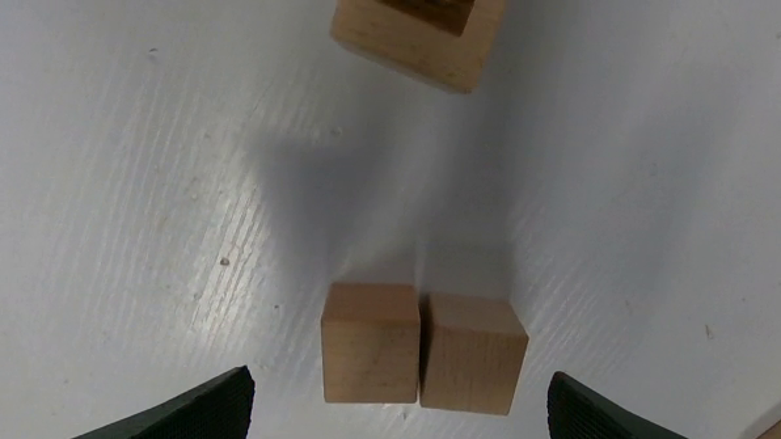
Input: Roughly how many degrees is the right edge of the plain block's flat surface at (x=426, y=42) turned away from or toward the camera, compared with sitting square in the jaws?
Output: 4° away from the camera
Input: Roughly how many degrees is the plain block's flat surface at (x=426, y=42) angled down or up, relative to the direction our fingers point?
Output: 27° up
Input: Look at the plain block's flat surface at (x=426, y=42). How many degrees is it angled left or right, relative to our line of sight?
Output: 4° right
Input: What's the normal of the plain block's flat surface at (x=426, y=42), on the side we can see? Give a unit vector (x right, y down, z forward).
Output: [0.01, 0.22, -0.97]
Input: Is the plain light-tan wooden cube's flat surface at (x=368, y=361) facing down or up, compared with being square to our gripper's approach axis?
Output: up
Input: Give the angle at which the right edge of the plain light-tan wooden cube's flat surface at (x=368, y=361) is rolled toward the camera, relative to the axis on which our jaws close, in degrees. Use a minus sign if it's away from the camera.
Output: -4
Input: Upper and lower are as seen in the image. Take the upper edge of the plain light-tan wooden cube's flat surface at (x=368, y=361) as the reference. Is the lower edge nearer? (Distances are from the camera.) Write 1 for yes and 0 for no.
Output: 0
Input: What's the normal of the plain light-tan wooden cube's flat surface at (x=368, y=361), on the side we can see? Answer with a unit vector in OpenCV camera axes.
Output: [0.01, 0.21, -0.98]
